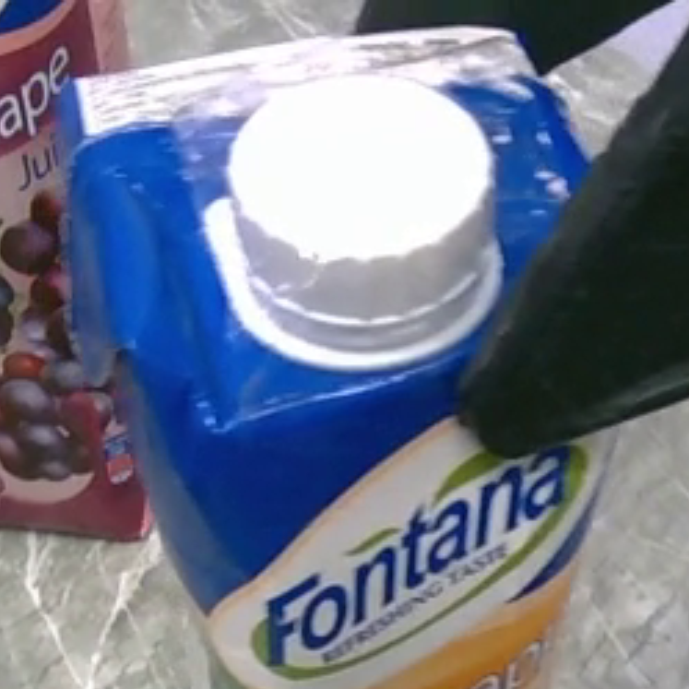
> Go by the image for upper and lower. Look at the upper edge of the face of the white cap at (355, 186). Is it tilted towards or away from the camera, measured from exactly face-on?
Away.
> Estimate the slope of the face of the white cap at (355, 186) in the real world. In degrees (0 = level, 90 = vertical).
11 degrees.
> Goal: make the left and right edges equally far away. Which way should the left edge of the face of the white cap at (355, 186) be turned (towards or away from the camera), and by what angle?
Turn it towards the camera by 4 degrees.
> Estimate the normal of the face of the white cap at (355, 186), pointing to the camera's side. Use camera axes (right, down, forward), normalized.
(-0.06, -0.67, -0.74)
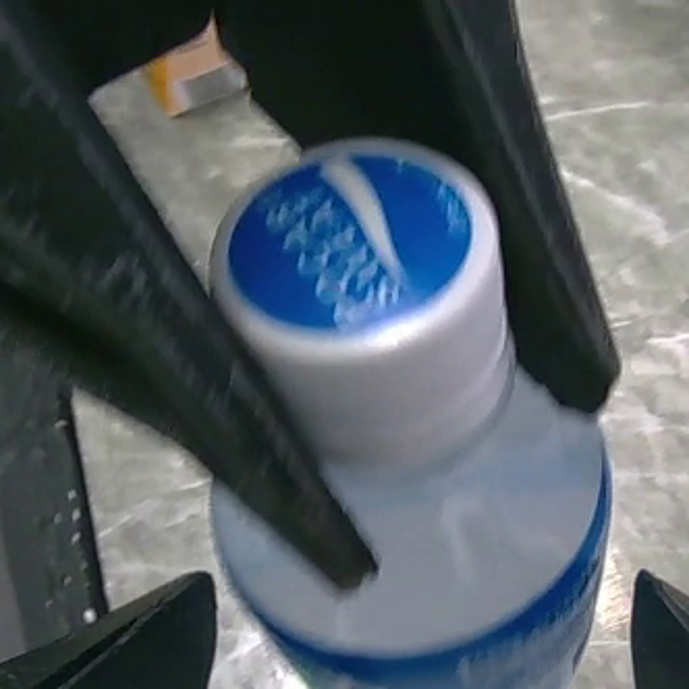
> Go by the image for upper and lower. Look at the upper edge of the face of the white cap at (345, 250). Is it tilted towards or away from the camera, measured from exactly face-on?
Away.
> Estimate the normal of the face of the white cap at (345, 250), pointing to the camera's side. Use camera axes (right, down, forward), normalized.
(-0.22, -0.56, -0.80)
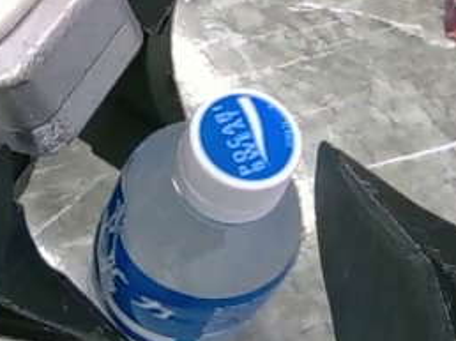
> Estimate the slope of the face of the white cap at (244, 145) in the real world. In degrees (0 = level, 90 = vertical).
20 degrees.
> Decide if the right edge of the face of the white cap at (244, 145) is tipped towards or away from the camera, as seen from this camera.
Away.
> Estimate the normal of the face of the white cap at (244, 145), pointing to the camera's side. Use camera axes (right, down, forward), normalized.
(0.22, -0.34, -0.92)
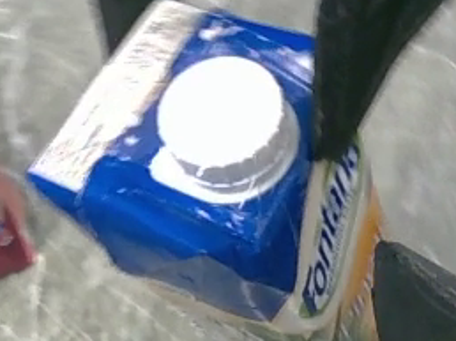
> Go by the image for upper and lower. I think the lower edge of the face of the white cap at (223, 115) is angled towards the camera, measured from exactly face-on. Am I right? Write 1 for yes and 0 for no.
1
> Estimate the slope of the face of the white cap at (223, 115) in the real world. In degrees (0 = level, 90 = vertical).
12 degrees.
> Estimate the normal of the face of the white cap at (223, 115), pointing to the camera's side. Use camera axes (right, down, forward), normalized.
(-0.21, -0.43, -0.88)
